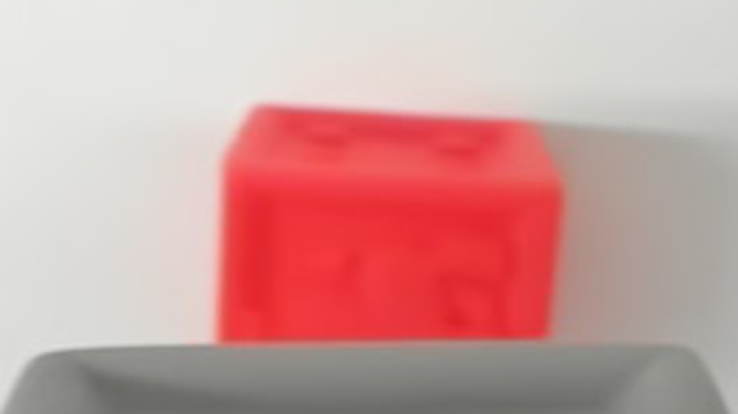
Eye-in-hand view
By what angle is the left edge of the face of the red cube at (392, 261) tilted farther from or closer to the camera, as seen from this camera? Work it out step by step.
Normal (right, down, forward): [-0.04, 0.15, -0.99]
Result: farther from the camera by 1 degree
